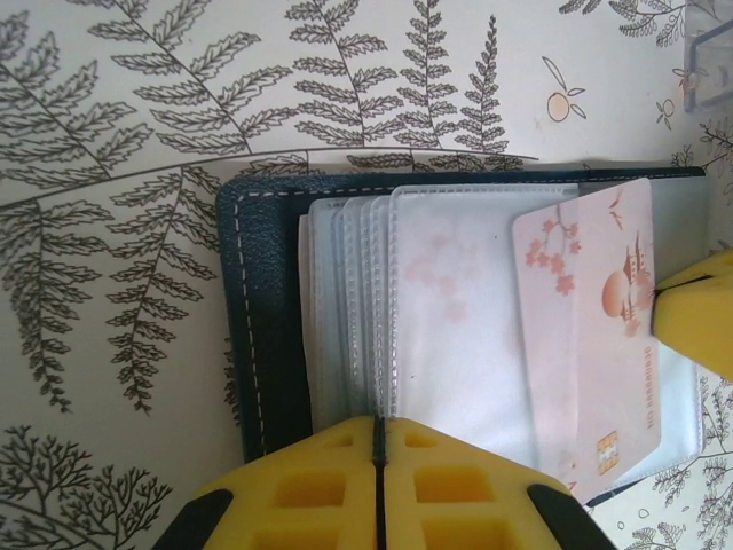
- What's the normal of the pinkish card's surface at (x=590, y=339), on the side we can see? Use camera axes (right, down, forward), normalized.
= (0.47, 0.10, -0.88)
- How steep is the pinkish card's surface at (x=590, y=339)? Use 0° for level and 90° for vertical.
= 1°
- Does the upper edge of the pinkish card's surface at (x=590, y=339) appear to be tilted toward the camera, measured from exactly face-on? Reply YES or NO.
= YES
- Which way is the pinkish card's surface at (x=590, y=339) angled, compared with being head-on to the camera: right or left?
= right
